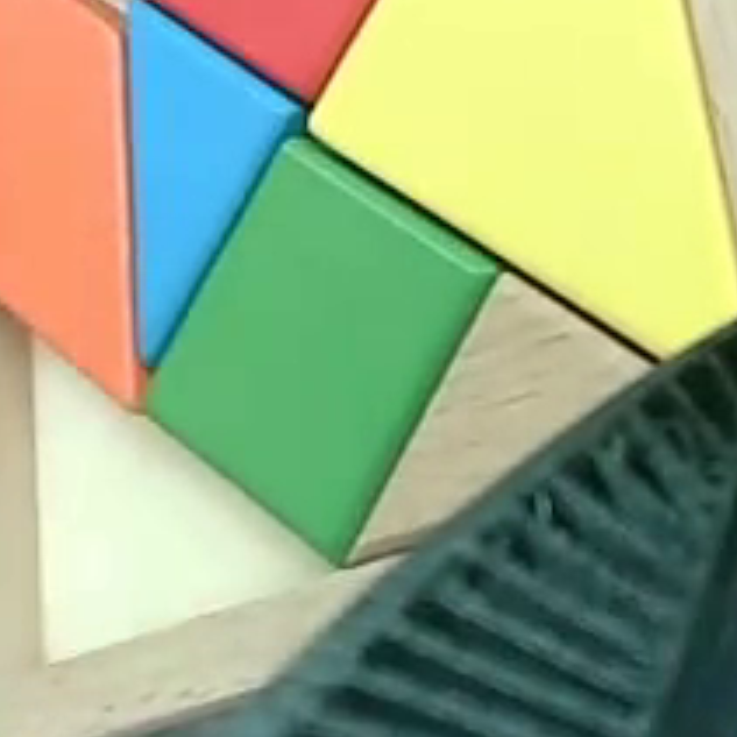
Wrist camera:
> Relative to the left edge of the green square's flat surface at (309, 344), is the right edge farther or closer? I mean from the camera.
closer
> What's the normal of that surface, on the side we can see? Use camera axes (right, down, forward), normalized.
(-0.66, -0.10, -0.75)
